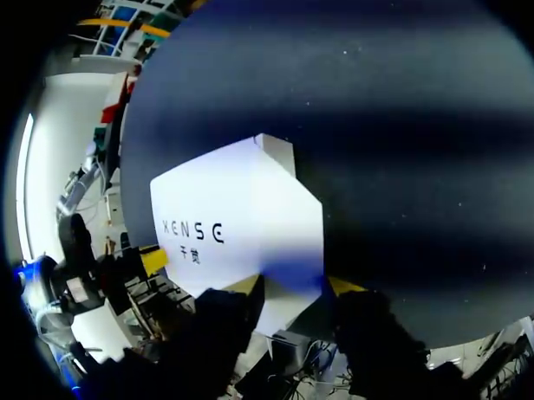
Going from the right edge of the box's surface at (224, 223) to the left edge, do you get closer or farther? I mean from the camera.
farther

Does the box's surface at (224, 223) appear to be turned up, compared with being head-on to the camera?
no

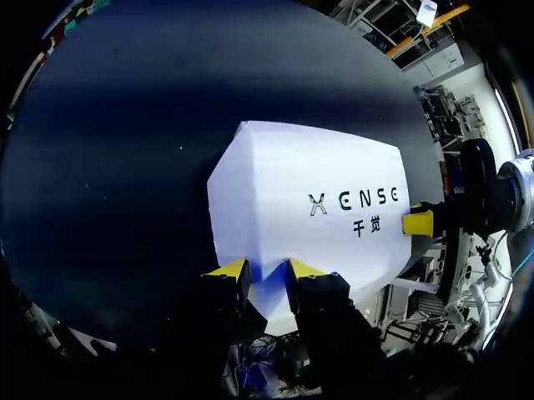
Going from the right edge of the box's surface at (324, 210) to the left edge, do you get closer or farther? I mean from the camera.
closer

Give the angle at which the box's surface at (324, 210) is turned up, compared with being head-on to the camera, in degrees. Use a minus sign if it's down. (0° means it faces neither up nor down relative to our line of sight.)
3

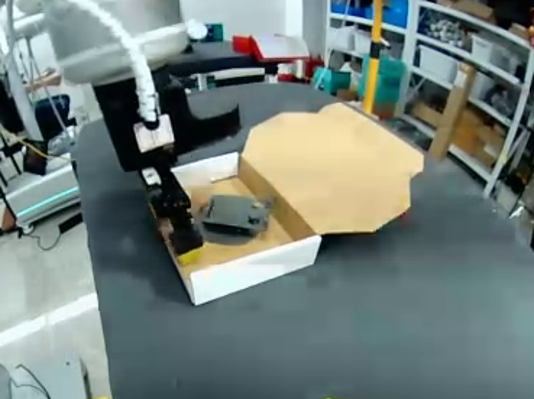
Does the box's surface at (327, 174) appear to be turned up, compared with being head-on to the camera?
yes

